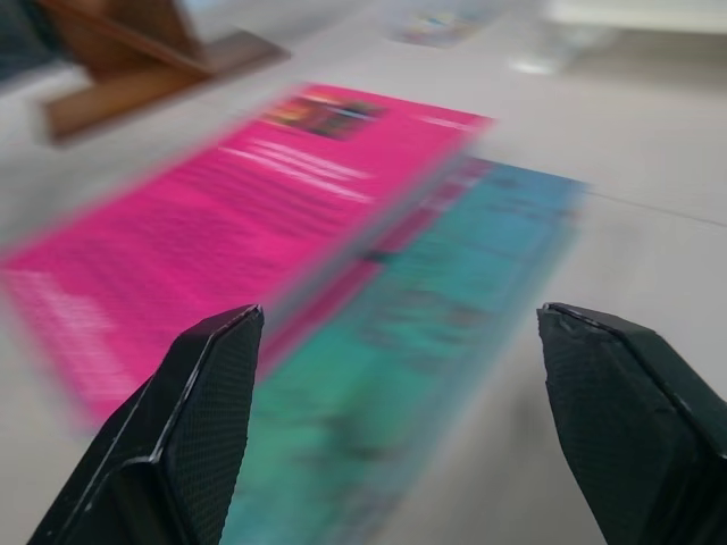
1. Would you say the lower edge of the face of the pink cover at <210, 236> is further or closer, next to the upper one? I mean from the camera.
closer
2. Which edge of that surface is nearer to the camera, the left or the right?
right
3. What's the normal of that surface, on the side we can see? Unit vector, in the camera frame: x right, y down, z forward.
(-0.19, -0.69, -0.70)
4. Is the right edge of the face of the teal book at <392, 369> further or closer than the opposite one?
closer
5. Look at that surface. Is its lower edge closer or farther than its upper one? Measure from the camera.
closer
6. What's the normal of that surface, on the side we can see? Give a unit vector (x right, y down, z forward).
(-0.21, -0.76, -0.61)
